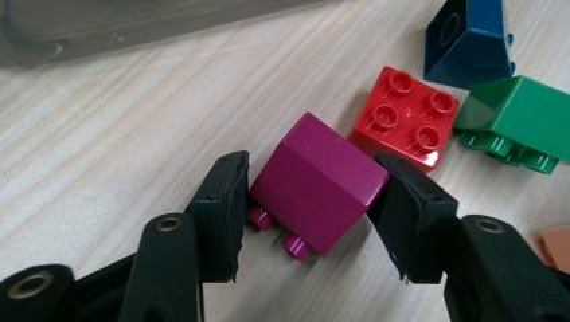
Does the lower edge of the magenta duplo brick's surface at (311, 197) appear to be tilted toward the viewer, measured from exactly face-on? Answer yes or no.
no
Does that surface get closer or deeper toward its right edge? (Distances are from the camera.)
closer
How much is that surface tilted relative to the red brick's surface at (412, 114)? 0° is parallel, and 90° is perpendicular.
40°
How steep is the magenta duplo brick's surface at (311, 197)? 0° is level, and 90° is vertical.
41°
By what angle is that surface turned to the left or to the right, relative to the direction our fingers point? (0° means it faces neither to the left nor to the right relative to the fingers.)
22° to the left
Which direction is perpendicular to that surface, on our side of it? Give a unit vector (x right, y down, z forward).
(-0.38, 0.22, -0.90)
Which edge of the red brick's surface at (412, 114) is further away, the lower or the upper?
the upper edge
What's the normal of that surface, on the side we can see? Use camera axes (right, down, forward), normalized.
(0.06, -0.31, -0.95)
